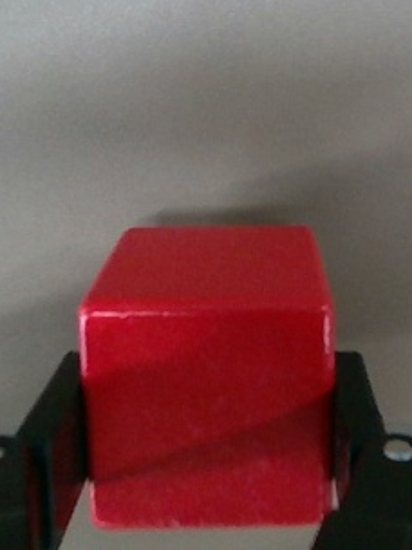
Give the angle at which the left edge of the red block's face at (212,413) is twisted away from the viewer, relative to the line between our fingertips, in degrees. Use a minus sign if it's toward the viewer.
0
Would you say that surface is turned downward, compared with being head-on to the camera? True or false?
true
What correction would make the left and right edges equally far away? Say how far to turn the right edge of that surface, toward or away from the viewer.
turn it away from the viewer by 3°
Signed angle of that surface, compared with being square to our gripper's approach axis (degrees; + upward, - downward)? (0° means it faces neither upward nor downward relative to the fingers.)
-1
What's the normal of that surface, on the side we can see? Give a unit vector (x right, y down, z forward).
(-0.06, 0.32, -0.95)
